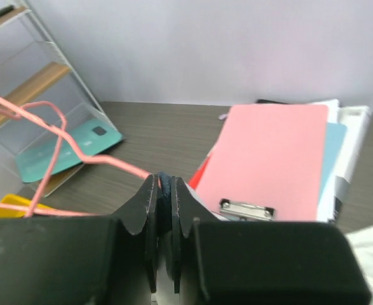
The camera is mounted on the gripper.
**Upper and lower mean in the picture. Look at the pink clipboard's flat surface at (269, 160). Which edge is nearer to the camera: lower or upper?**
The lower edge

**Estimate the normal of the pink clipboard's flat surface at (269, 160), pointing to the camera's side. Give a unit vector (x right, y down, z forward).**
(-0.32, -0.66, -0.68)

